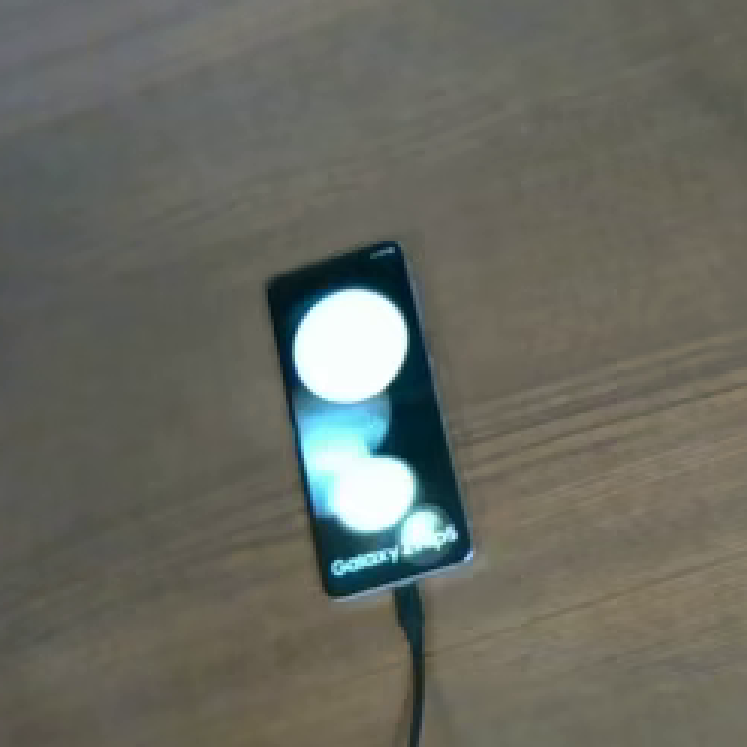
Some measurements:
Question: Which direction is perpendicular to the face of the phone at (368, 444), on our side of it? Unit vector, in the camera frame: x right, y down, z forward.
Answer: x=-0.39, y=-0.30, z=-0.87

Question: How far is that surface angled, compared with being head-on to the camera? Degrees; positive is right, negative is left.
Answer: -24

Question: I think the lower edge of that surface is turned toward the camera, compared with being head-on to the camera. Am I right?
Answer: Yes

